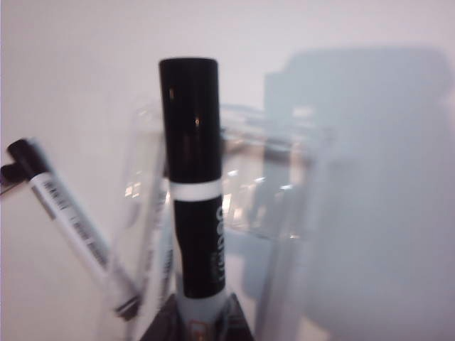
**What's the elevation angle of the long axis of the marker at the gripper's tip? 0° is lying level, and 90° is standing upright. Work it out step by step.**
Ends: lower (202, 340); upper (189, 58)
Axis, upper to lower (right, down, forward): [0.03, 0.99, 0.14]
Up: [-0.33, 0.01, -0.94]
Result: 8 degrees.

